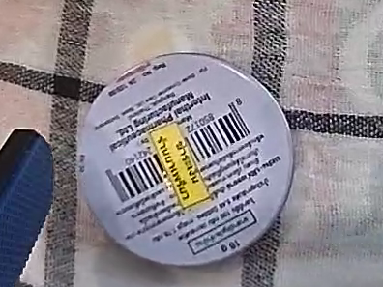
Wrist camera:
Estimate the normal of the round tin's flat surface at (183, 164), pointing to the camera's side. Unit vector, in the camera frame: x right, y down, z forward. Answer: x=-0.10, y=0.03, z=-0.99
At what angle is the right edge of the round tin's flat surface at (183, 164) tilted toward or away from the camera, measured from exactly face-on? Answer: 7° toward
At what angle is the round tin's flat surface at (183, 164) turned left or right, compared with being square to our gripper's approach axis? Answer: 3° left
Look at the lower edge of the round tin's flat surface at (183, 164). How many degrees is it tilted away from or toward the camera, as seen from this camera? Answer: 4° away
